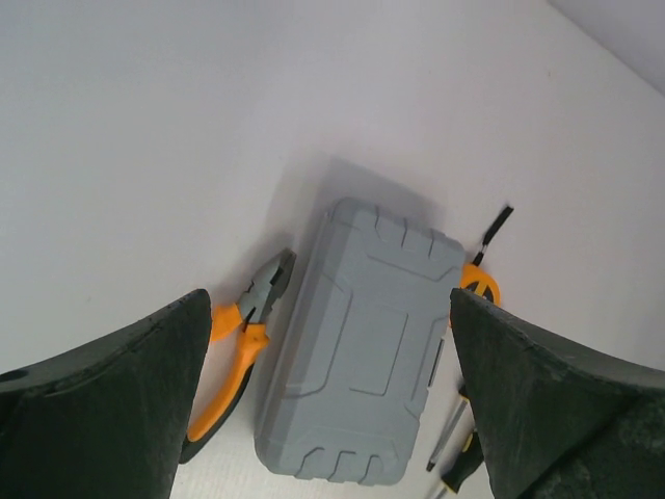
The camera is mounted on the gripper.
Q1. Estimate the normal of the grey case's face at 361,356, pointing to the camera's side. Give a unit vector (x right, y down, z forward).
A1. (0.38, 0.03, -0.92)

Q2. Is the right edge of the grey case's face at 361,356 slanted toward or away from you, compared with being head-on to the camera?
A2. Away.

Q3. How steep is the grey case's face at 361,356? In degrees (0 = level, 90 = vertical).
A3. 1°.

